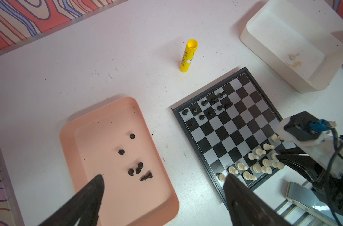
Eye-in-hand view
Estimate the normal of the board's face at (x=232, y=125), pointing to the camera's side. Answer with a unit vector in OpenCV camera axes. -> (0.11, -0.22, -0.97)
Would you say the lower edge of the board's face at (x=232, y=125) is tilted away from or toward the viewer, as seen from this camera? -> toward the viewer
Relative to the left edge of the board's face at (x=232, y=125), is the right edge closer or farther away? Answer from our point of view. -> farther away
